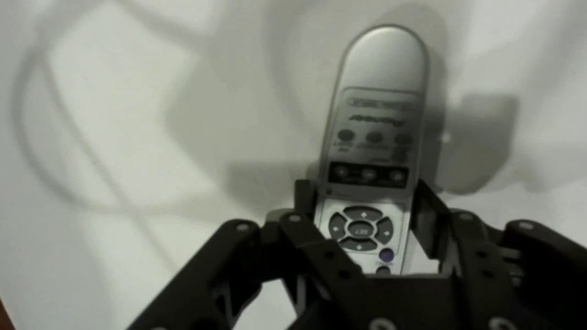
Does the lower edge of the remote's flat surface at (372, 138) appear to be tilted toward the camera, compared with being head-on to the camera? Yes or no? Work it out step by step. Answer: Normal (right, down, forward): (-0.06, 0.26, -0.96)
Result: No.
